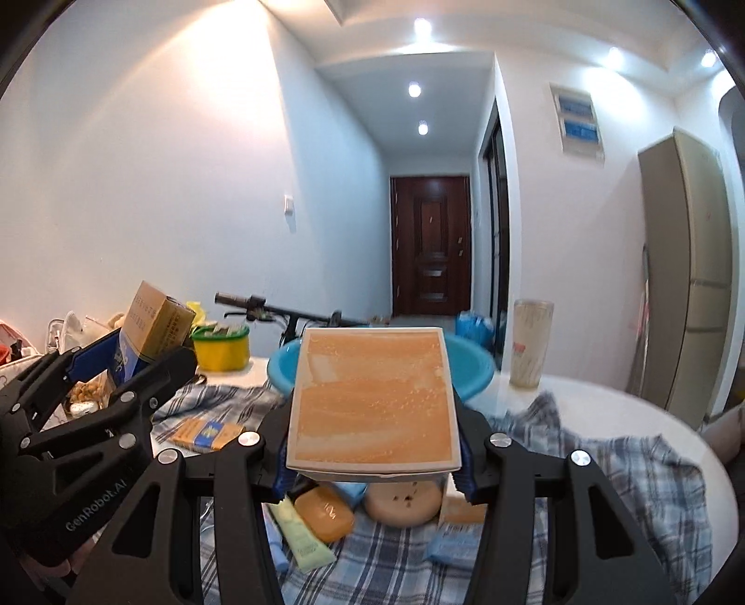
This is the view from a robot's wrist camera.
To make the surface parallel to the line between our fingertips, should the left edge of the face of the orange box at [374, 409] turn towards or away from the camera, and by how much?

turn it towards the camera by 1°

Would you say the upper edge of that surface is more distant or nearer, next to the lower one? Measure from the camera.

more distant

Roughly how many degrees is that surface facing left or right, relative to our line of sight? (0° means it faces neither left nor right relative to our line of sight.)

0°

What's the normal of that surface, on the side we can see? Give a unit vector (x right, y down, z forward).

[-0.01, -0.62, -0.78]

